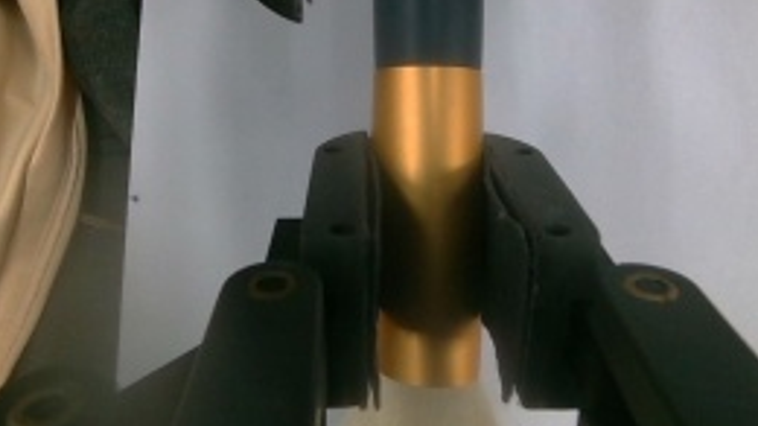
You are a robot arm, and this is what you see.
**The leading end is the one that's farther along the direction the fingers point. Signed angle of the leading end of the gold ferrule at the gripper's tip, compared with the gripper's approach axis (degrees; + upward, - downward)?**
74

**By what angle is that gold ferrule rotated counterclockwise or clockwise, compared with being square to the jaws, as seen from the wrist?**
CW by 1 degree

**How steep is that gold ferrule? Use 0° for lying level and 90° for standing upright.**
9 degrees

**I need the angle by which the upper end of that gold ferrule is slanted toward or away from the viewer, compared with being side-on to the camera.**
toward by 9 degrees

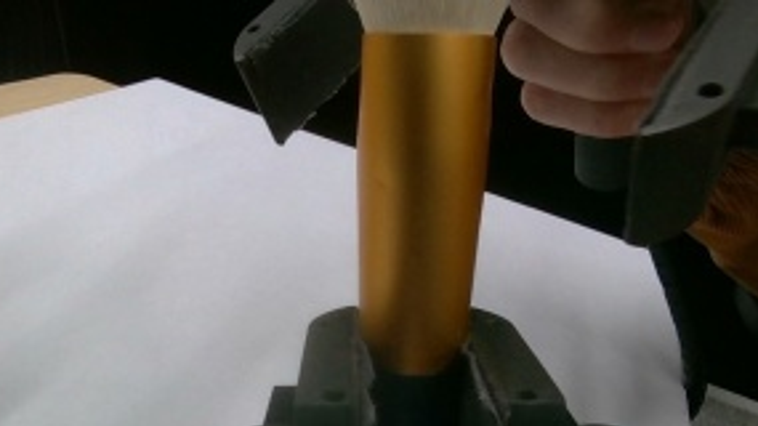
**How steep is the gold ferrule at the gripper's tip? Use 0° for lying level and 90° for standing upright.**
73 degrees

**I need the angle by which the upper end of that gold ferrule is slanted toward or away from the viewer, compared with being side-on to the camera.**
toward by 15 degrees

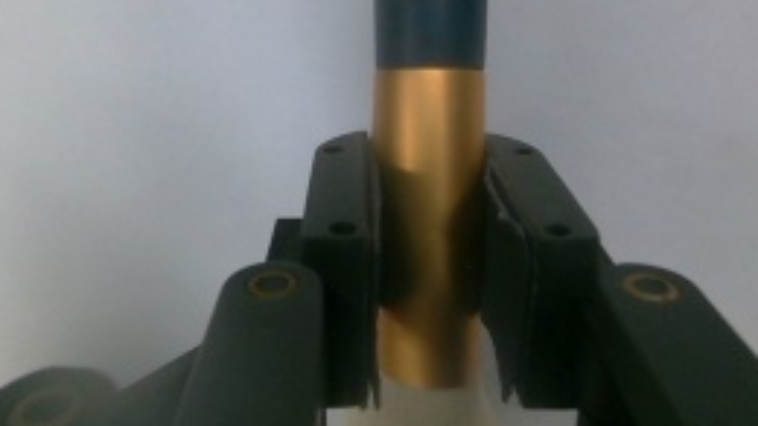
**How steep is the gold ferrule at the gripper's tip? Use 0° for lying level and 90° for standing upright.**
19 degrees

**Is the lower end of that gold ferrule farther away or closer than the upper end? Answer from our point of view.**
farther away

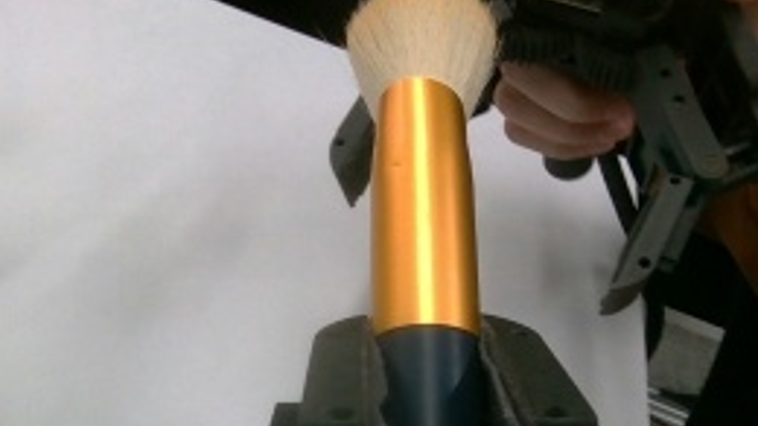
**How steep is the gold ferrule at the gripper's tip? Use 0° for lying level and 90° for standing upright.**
26 degrees

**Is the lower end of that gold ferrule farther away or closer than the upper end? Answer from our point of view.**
closer

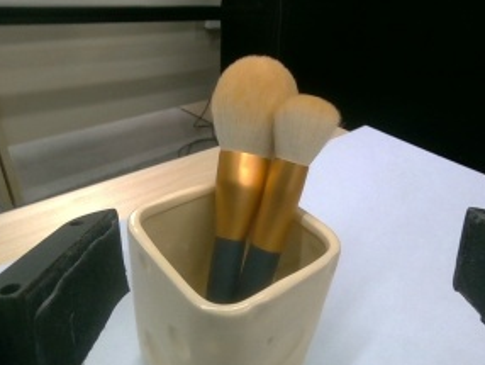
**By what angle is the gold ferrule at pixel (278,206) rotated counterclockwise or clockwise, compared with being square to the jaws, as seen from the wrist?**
CW by 15 degrees

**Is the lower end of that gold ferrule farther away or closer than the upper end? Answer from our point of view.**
farther away

